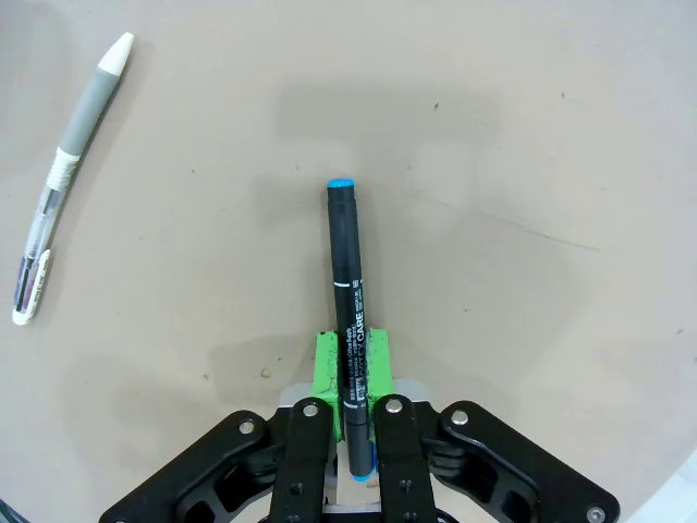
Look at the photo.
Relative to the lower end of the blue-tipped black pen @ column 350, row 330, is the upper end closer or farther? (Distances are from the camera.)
Closer
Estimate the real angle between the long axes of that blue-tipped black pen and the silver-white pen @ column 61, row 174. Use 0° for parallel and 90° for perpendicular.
39 degrees
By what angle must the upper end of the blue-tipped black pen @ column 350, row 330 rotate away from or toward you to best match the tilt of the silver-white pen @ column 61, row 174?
Turn it toward me by 3 degrees
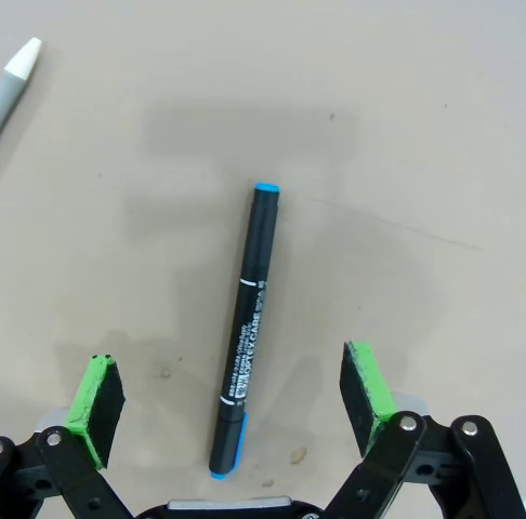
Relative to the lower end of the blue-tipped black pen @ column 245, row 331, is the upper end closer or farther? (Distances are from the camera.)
Closer
